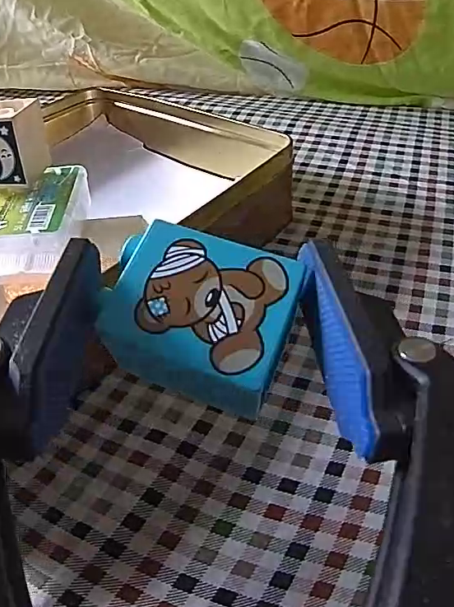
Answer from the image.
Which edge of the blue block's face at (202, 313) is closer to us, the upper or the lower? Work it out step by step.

Normal (right, down, forward): x=-0.03, y=-0.41, z=-0.91
Result: lower

